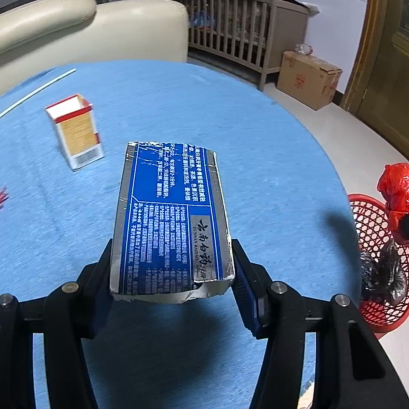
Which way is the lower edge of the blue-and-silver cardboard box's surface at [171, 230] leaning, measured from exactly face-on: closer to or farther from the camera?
Closer to the camera.
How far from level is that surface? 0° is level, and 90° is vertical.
8°.
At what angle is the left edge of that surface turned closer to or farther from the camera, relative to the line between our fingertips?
5° closer to the camera.
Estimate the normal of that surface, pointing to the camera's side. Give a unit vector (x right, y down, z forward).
x=0.22, y=-0.54, z=-0.81
